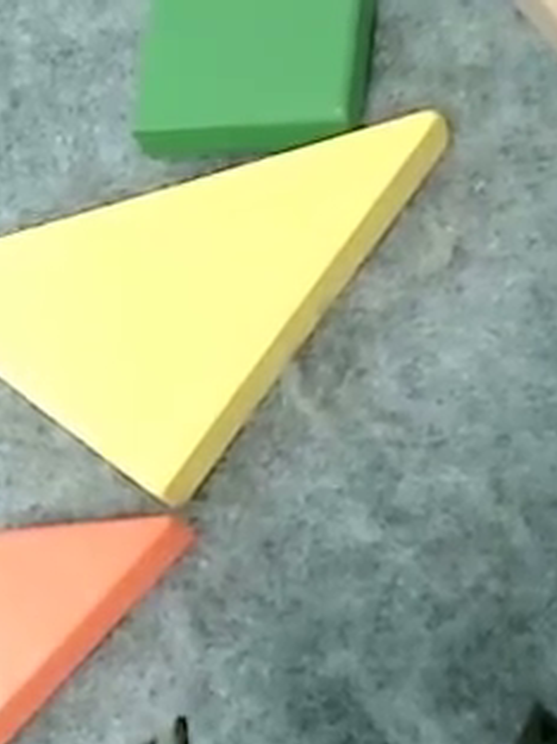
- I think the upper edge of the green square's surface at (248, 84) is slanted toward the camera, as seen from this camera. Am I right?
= nope
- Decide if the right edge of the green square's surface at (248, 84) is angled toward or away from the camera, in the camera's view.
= toward
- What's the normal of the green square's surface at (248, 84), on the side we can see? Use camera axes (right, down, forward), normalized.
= [-0.33, -0.35, -0.88]
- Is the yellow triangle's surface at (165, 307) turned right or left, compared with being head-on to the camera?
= left
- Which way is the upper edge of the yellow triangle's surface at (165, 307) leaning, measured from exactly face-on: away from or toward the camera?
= away
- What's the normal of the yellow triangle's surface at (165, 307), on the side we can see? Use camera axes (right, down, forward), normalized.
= [-0.33, -0.34, -0.88]
